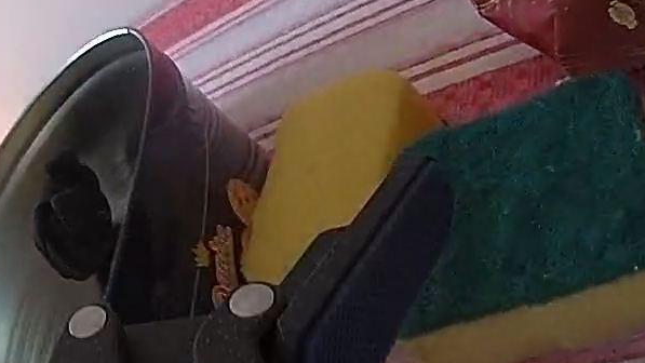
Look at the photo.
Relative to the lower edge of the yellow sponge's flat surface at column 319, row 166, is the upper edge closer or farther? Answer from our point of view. farther
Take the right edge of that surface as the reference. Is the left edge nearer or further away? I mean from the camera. further away
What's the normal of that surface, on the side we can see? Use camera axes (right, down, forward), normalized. (-0.68, -0.48, -0.56)
